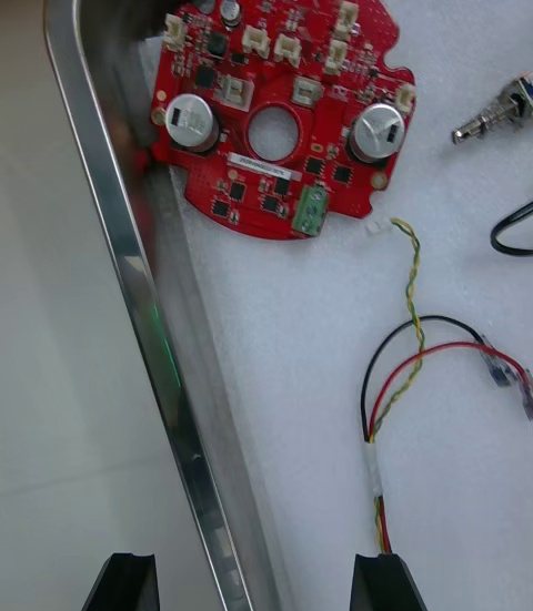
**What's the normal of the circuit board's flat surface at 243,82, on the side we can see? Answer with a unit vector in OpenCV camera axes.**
(-0.05, 0.23, -0.97)

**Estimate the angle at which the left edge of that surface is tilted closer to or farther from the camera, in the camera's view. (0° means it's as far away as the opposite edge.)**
6° farther

